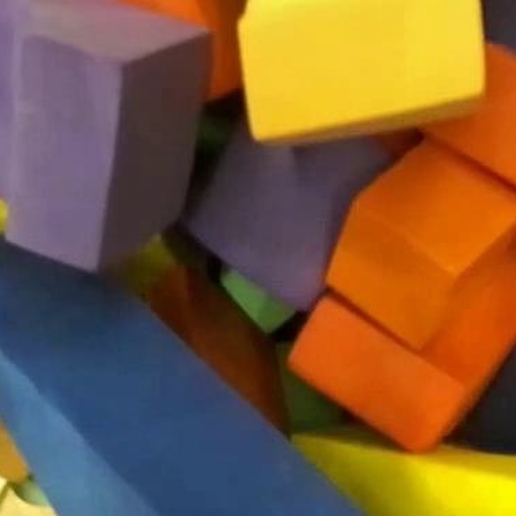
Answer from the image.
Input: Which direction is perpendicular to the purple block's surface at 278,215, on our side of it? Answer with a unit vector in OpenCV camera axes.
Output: (-0.48, 0.29, -0.83)
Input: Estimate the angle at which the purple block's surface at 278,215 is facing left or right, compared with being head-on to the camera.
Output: 29° left
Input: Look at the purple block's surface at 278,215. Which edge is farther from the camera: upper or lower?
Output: Lower
